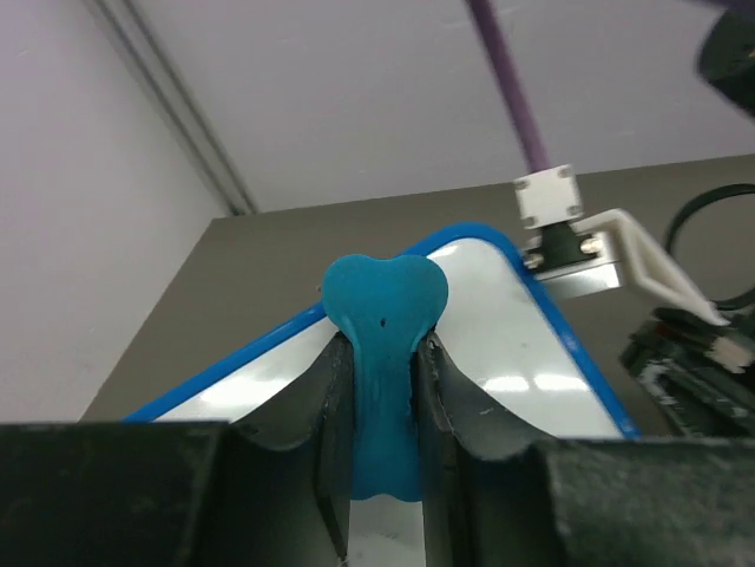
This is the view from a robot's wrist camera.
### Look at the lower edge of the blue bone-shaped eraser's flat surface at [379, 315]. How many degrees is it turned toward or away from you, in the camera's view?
toward me by 8°

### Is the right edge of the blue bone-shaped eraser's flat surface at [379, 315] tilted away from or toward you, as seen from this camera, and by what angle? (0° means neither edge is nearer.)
toward me by 5°

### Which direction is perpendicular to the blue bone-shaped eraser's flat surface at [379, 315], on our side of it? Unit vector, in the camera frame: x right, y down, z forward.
[-0.09, -0.20, -0.97]

